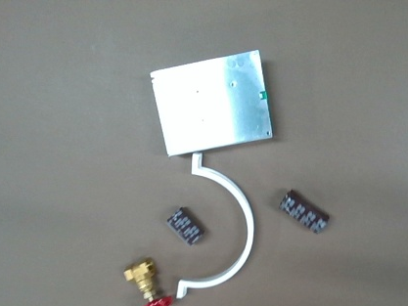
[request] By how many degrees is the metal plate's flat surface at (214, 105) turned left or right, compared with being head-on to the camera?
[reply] 7 deg left.
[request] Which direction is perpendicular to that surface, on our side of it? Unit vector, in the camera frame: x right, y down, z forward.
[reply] [-0.15, 0.06, -0.99]
